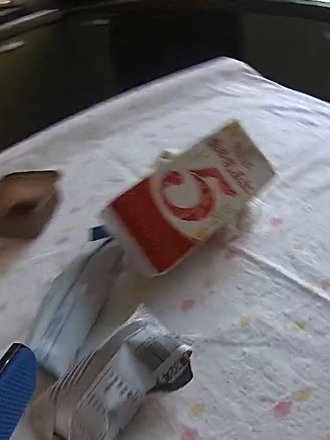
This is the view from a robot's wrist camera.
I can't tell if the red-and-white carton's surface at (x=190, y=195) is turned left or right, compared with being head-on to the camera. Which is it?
right
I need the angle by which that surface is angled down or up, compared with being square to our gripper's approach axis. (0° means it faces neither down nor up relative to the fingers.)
up by 24 deg
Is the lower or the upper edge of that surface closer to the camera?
lower
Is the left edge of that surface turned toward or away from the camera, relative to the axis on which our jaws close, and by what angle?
toward by 22 deg
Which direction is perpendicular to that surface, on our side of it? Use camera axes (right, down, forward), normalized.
x=0.35, y=-0.21, z=-0.91
